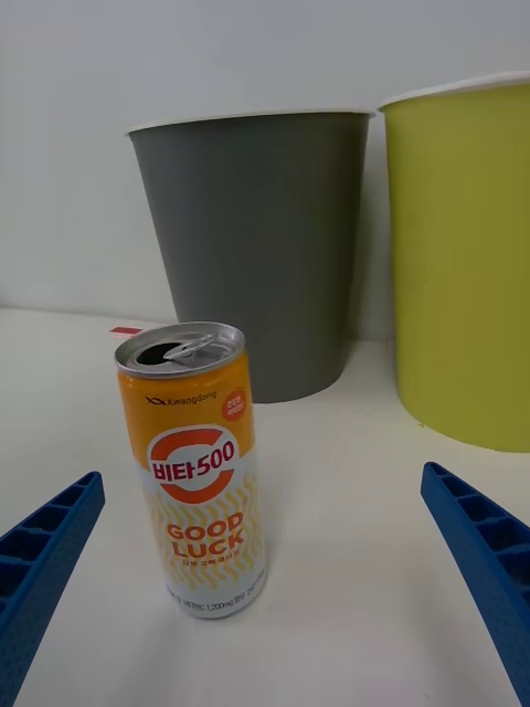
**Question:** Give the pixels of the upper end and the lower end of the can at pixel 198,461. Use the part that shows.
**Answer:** 174,325 and 226,615

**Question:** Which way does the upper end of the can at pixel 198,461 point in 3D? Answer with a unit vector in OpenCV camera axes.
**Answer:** (-0.09, -0.92, -0.38)

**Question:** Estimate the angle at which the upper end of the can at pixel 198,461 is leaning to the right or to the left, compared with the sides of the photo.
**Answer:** left by 10°

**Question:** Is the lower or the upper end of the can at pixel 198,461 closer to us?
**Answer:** upper

